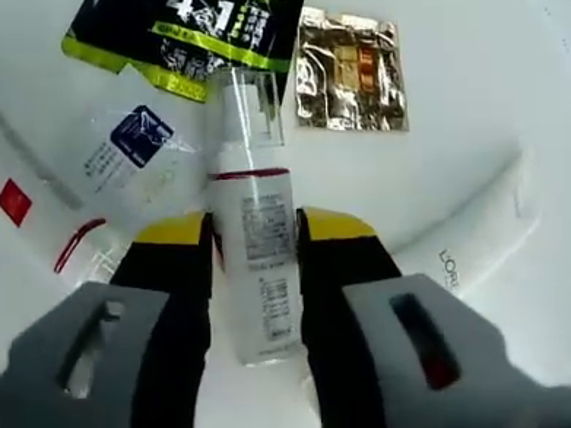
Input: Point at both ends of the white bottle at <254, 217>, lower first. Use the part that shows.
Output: <269, 362> and <241, 68>
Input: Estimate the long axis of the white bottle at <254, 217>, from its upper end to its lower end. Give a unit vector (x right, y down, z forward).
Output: (0.10, 0.99, 0.10)
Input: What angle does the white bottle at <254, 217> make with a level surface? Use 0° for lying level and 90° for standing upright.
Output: 2°
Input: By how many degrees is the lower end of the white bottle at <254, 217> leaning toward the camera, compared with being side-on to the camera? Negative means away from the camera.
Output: -7
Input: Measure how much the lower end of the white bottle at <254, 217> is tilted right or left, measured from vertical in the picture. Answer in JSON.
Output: {"direction": "right", "degrees": 6}
